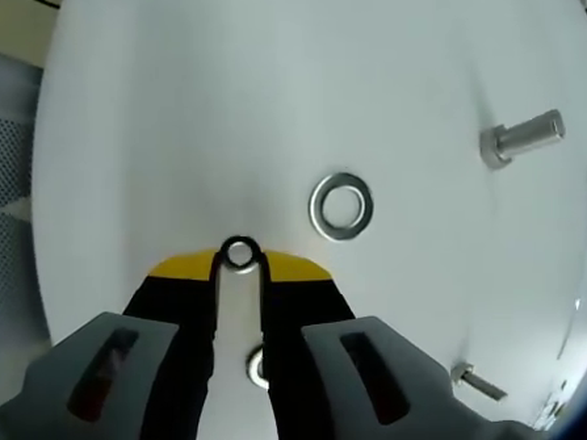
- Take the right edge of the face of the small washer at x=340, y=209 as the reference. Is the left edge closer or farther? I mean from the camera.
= closer
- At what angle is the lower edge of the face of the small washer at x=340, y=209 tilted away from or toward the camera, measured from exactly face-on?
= away from the camera by 2°
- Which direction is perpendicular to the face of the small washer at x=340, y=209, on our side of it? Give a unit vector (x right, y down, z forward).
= [0.17, 0.07, -0.98]
